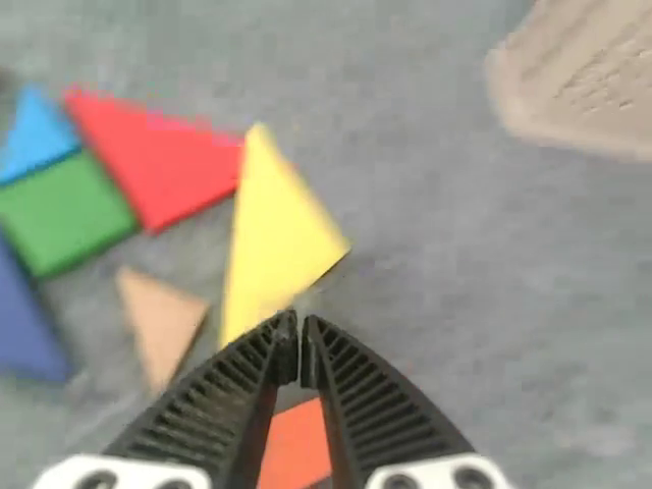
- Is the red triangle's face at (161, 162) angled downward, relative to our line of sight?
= no
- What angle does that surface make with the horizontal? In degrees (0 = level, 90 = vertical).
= 2 deg
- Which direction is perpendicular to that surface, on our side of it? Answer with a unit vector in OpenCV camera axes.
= [0.34, -0.37, -0.86]
